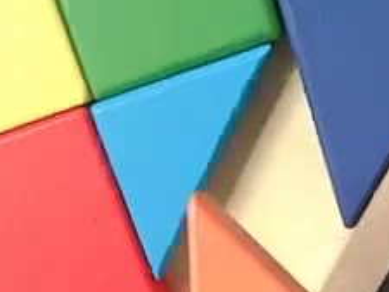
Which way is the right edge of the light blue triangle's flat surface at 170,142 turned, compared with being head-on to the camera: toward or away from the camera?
Toward.
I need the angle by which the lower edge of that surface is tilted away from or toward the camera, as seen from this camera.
8° away.
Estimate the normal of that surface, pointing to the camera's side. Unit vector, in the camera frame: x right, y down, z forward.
(-0.17, 0.14, -0.98)
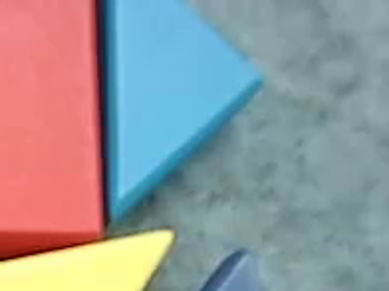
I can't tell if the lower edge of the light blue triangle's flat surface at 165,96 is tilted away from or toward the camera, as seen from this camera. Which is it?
Toward.
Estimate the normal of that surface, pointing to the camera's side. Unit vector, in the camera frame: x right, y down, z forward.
(0.38, -0.43, -0.82)
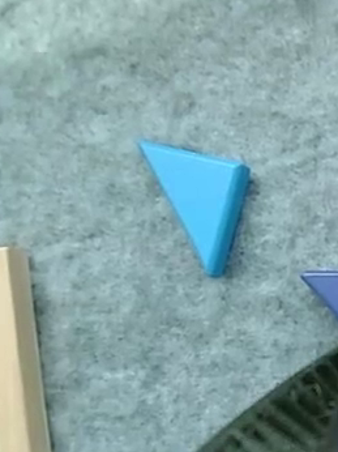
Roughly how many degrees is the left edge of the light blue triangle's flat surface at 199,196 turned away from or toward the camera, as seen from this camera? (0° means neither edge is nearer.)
28° away.
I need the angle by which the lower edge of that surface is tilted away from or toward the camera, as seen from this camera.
12° toward.
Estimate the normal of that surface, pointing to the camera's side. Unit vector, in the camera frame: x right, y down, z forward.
(-0.51, -0.13, -0.85)
